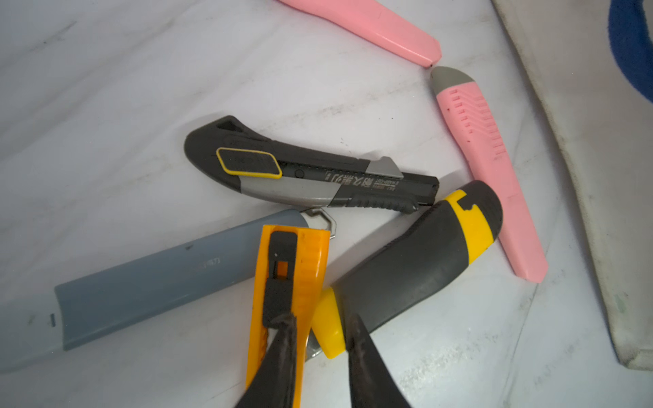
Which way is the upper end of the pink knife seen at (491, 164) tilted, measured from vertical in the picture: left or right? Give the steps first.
Ends: upper (444, 61); lower (543, 282)
Result: left
